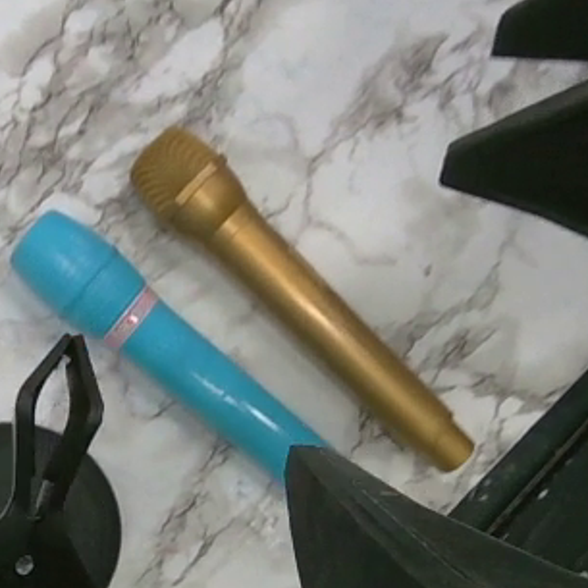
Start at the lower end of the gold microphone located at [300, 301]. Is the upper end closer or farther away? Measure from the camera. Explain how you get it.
Ends: upper [147, 147]; lower [460, 464]
Axis, lower to upper (right, down, forward): (-0.69, -0.70, -0.18)
Result: closer

